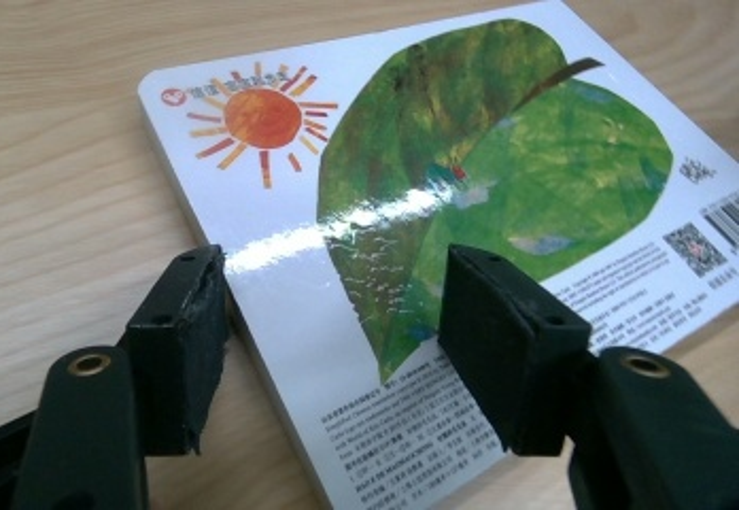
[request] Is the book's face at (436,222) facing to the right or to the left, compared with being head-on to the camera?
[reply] right
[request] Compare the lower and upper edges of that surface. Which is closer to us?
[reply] lower
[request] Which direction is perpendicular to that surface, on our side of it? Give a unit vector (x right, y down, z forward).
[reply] x=0.32, y=-0.45, z=-0.84
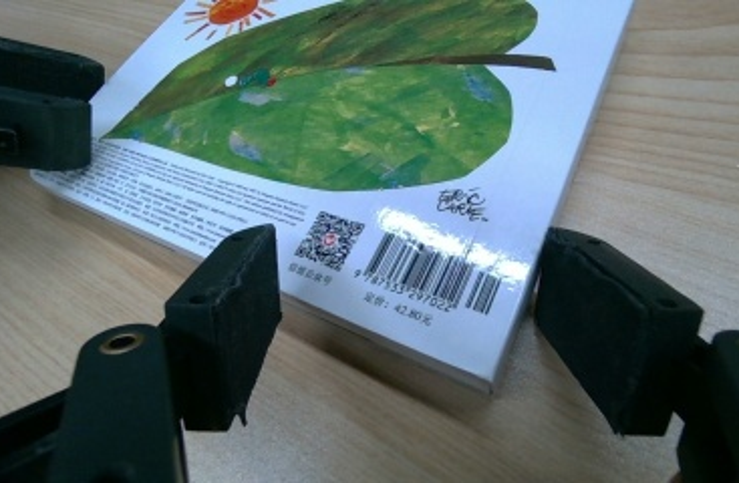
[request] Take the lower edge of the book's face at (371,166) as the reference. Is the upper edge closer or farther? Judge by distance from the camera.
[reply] farther
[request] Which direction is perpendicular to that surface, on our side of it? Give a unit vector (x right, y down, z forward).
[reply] x=-0.24, y=-0.46, z=-0.86
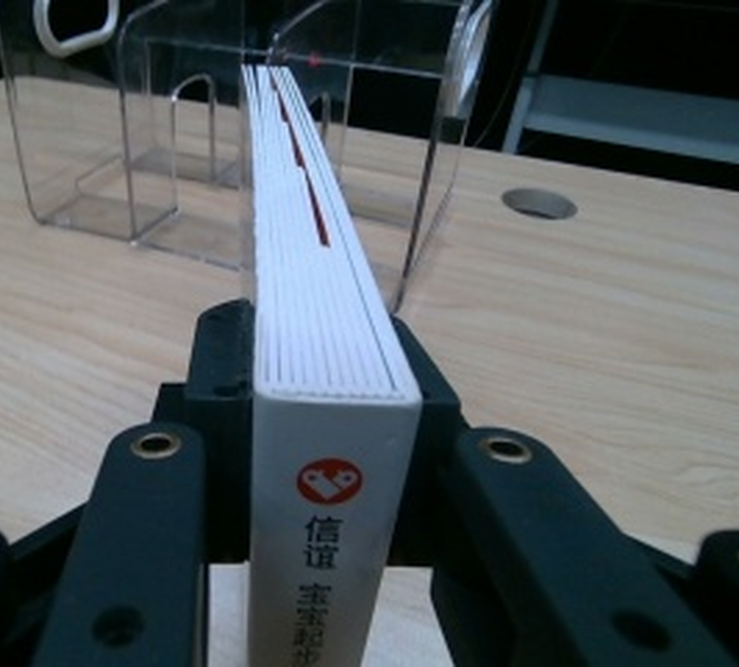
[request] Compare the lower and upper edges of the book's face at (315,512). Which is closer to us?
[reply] upper
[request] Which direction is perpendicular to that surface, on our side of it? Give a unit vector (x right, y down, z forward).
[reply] x=0.18, y=0.46, z=-0.87
